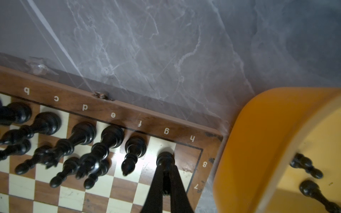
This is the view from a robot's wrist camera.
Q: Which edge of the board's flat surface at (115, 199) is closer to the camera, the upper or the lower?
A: upper
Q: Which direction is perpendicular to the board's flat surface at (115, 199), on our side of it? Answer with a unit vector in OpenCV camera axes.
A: [0.04, 0.23, -0.97]
